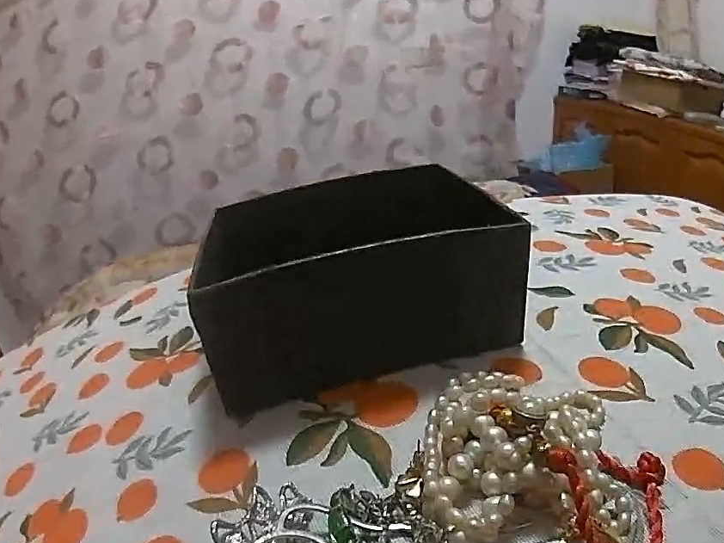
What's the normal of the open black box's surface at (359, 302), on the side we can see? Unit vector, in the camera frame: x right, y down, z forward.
(0.18, 0.37, -0.91)
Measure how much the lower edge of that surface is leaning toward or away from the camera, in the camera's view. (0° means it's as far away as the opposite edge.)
Away from the camera by 25°
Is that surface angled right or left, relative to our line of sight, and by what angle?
Right by 12°
